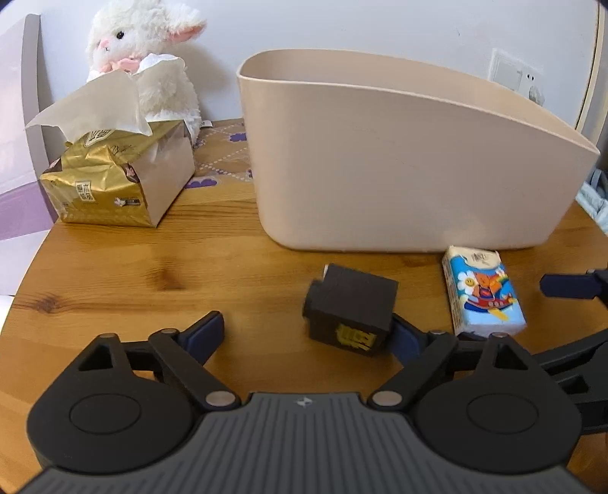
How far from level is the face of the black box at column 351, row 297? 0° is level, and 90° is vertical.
2°
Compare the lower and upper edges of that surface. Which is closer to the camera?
the lower edge
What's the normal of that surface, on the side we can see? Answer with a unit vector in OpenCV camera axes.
(-0.02, -0.71, -0.70)
